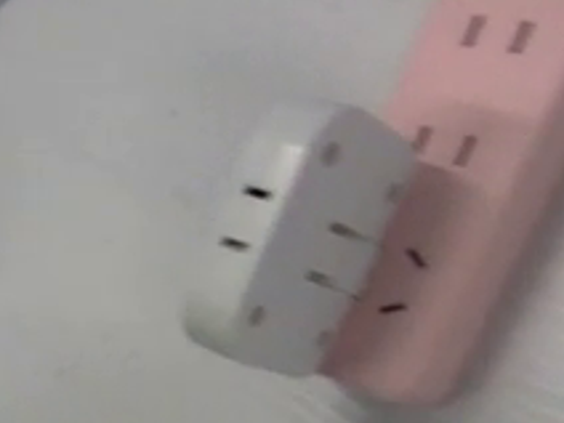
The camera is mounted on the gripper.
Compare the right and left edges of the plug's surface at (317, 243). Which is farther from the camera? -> Right
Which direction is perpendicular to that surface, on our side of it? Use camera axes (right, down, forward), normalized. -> [0.79, 0.29, -0.55]
